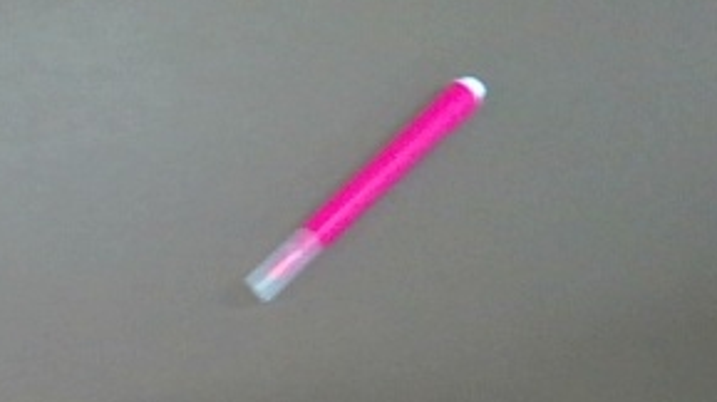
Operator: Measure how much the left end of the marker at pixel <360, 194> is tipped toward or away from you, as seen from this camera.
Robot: Toward me by 14 degrees
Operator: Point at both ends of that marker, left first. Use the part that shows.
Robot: <254, 293> and <481, 81>
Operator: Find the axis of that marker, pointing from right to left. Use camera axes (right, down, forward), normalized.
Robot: x=-0.72, y=0.66, z=-0.23
